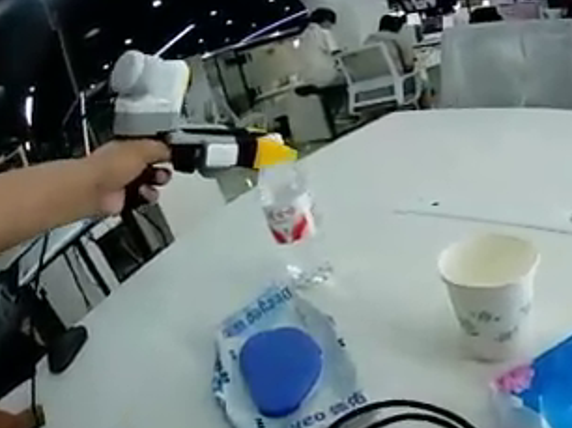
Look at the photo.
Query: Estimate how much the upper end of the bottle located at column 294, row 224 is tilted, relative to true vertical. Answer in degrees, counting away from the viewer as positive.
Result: -7
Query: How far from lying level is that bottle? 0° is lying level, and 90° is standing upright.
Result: 82 deg
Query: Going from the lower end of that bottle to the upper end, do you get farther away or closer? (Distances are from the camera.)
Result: closer
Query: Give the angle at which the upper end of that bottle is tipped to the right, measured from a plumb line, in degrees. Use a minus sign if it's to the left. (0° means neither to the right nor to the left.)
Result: 4
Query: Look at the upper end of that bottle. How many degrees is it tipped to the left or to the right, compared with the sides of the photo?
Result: left by 16 deg
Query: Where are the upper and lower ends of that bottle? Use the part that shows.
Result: column 277, row 163 and column 313, row 285
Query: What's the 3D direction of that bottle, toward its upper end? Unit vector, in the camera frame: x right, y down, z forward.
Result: x=-0.26, y=-0.85, z=-0.45
